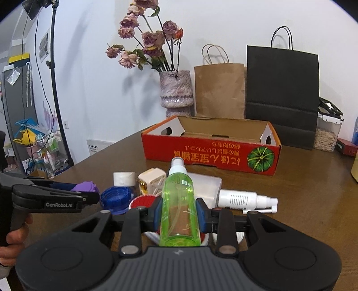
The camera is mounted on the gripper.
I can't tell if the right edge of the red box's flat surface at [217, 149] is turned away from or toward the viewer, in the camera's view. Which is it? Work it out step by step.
Normal (right, down, forward): [-0.37, 0.40, -0.84]
Result: Toward the viewer
